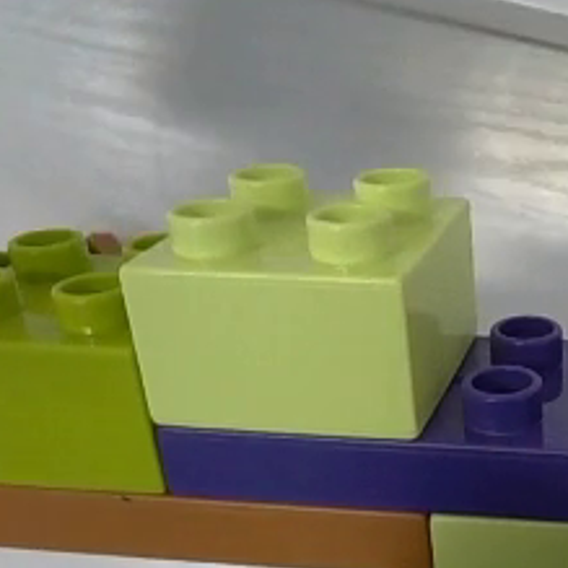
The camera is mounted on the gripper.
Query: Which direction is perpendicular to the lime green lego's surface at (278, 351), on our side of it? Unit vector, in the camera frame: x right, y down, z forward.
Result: [-0.36, 0.35, -0.87]
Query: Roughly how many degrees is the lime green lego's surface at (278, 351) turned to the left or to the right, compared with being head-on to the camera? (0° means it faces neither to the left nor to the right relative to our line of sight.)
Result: 23° left
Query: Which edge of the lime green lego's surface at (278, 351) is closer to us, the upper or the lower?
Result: Upper
